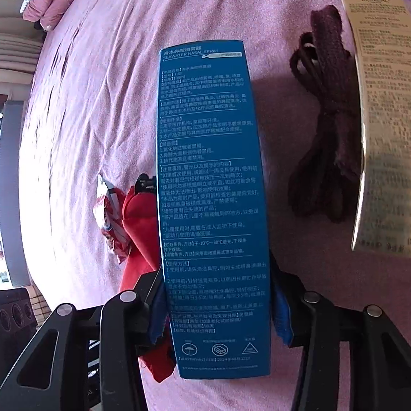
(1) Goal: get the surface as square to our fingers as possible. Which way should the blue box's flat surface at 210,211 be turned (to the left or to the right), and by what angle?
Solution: turn it 4° right
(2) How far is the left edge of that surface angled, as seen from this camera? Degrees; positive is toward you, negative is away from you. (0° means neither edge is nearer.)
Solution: -6
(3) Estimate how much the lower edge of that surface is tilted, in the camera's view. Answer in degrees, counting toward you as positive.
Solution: 1
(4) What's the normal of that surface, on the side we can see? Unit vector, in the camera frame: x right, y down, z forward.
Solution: [-0.13, -0.04, -0.99]
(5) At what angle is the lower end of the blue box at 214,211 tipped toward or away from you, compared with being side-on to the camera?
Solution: 3° toward
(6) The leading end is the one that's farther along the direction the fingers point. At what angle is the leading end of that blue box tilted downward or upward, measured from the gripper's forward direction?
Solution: 71° up
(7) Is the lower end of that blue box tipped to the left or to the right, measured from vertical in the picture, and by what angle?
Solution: 4° right
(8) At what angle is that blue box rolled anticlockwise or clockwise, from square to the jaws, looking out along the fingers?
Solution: 4° anticlockwise
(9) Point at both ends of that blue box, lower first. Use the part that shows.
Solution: 227,380 and 203,41
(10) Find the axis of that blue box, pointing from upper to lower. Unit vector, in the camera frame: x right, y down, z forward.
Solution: [0.07, 1.00, -0.05]
